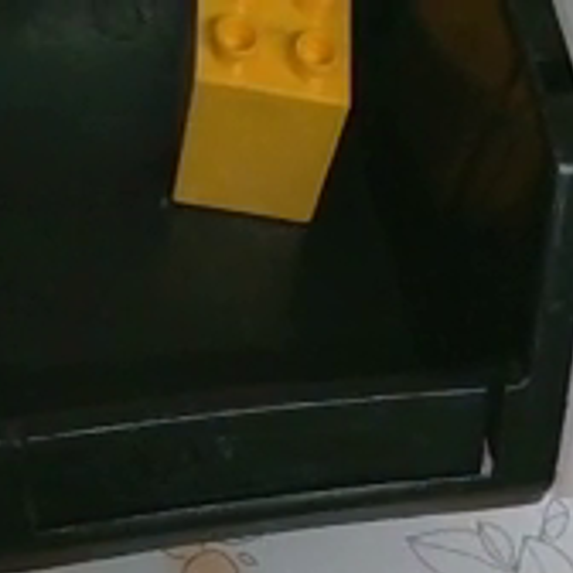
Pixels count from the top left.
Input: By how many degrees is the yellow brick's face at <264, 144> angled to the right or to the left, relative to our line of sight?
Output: 0°
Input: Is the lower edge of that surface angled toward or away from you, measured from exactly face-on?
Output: Away from me
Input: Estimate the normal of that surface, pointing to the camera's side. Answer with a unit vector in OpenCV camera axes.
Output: [0.01, 0.81, -0.58]
